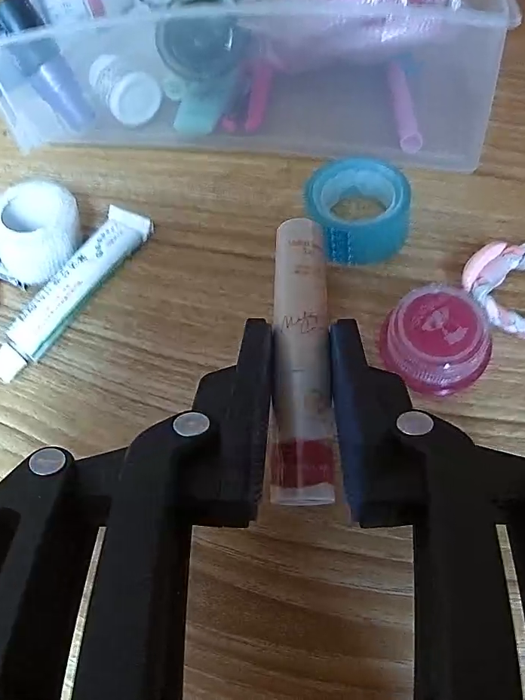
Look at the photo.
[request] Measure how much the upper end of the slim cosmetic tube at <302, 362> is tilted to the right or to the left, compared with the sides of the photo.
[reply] Left by 2°.
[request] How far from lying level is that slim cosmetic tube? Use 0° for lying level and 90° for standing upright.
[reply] 1°.
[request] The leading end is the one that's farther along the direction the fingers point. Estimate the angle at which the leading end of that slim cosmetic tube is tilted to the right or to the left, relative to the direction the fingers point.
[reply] Left by 2°.
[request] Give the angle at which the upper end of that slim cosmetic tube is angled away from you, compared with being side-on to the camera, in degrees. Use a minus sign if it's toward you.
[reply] 27
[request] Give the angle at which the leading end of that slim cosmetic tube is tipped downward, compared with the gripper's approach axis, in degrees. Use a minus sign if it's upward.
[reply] -33
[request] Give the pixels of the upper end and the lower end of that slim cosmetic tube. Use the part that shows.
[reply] <297, 217> and <307, 506>
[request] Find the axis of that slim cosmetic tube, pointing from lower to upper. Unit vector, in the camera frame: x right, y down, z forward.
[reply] [0.02, -0.90, 0.44]
